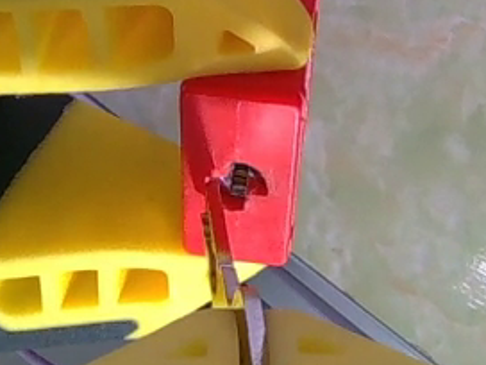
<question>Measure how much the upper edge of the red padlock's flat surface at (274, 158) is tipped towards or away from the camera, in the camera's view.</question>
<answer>39° towards</answer>
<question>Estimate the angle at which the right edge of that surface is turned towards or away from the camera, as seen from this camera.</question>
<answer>11° towards</answer>
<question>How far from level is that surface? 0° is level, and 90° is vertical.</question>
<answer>52°</answer>
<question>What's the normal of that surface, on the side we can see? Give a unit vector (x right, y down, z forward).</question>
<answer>[-0.18, 0.65, -0.74]</answer>
